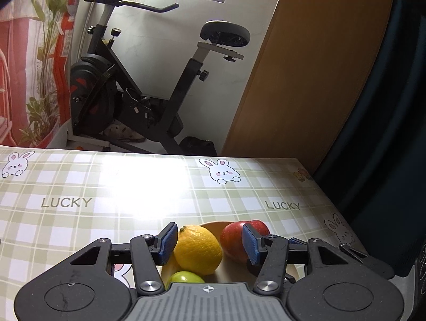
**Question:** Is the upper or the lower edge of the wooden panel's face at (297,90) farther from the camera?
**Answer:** The lower edge

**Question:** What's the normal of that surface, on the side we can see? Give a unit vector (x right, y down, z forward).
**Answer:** [-0.19, 0.52, -0.83]

